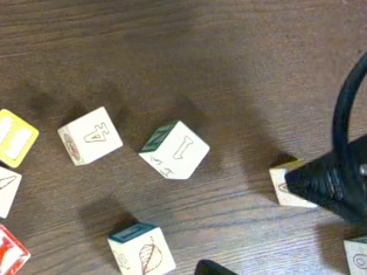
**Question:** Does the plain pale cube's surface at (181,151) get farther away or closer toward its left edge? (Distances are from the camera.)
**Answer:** Closer.

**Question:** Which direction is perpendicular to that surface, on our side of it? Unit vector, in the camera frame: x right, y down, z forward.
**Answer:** [0.51, -0.09, -0.85]

